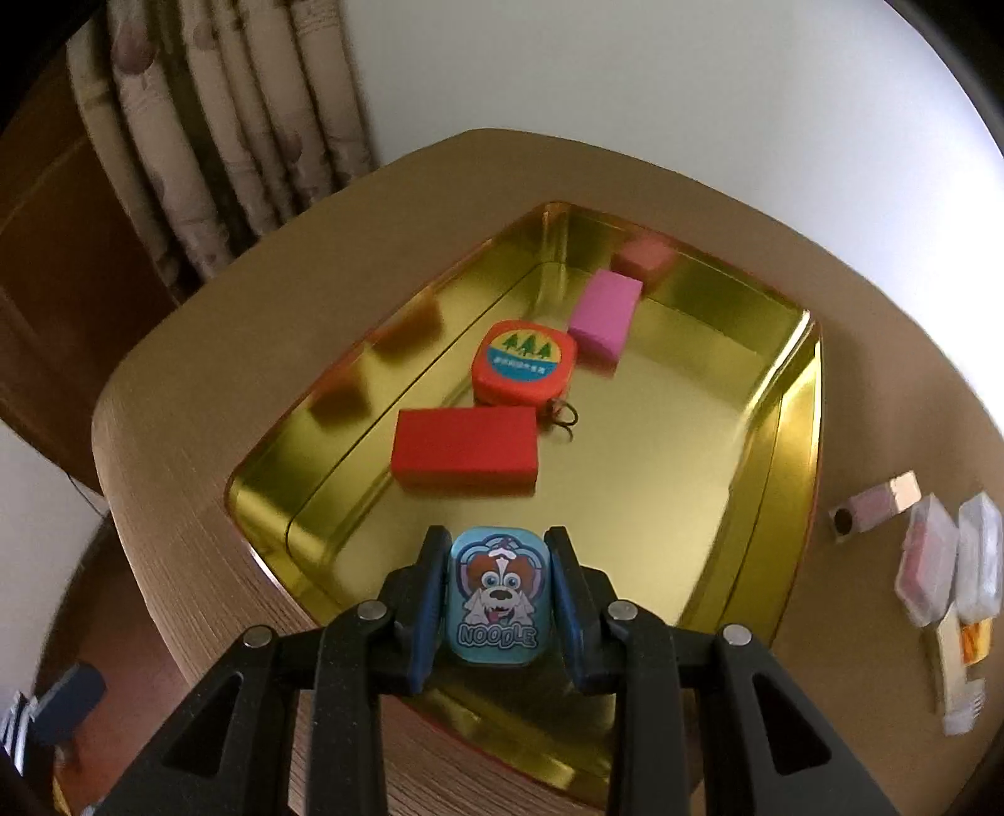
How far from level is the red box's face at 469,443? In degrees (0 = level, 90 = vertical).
3°

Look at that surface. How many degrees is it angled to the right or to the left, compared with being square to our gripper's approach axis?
left by 4°

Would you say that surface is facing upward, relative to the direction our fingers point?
yes

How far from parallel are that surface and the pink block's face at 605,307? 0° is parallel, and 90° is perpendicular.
3°

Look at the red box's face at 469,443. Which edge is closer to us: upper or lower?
lower

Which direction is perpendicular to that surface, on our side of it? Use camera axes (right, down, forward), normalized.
(-0.04, -0.52, -0.85)

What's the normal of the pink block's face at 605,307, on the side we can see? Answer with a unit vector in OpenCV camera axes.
(-0.09, -0.48, -0.87)

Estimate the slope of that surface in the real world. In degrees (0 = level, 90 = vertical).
6°

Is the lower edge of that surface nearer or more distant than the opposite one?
nearer

